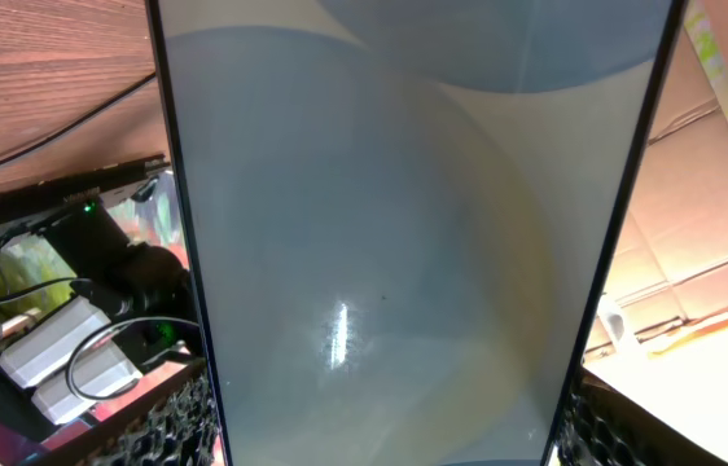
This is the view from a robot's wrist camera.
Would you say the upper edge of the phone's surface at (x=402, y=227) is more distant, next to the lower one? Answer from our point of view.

nope

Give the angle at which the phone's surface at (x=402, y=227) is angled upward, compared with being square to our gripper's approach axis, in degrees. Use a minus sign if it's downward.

5

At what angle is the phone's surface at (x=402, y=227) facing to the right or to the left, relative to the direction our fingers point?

left by 1 deg

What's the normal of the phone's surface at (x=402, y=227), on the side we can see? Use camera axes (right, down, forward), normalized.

x=-0.09, y=0.36, z=-0.93

